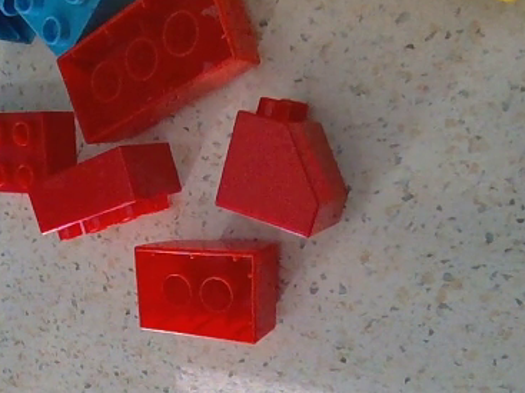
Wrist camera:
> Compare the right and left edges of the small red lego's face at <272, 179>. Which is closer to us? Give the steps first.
Normal (right, down, forward): x=-0.35, y=0.06, z=-0.93
Result: right
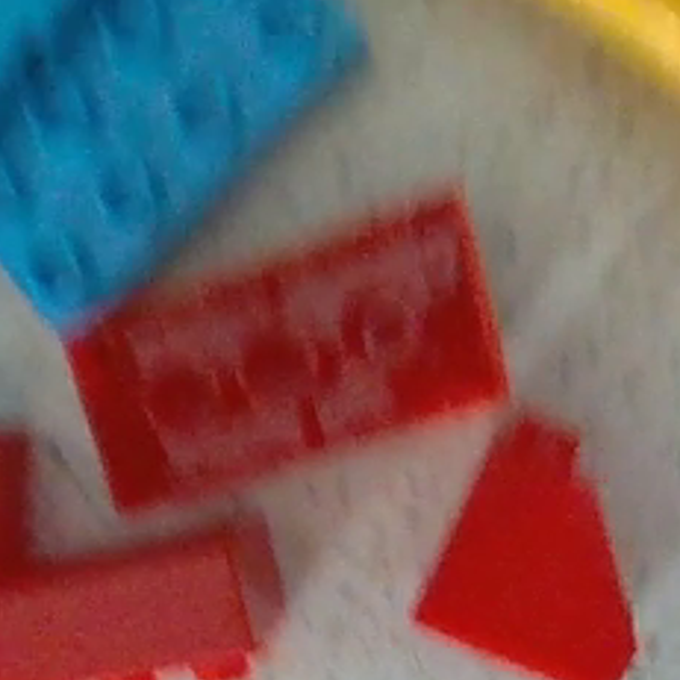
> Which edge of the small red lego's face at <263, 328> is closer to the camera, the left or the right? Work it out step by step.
Normal (right, down, forward): x=-0.15, y=0.00, z=-0.99
Result: right
